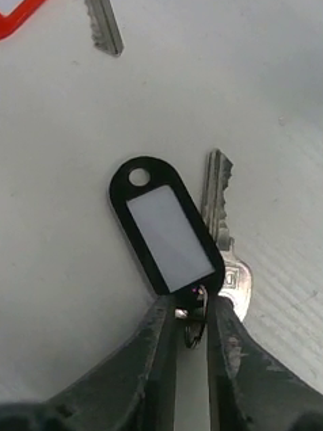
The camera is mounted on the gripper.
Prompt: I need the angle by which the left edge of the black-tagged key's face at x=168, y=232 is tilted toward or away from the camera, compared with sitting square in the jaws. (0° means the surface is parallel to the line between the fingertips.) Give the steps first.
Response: Normal (right, down, forward): [0.03, -0.33, -0.95]
Line between the fingertips: [1.00, -0.01, -0.07]
Result: 6° toward the camera

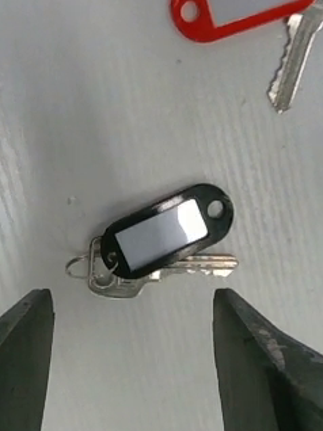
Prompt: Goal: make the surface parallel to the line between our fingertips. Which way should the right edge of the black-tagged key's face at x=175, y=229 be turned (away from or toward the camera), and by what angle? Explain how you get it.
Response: Normal (right, down, forward): [0.13, 0.19, -0.97]
Line between the fingertips: [1.00, -0.01, 0.05]
Result: turn it 5° toward the camera

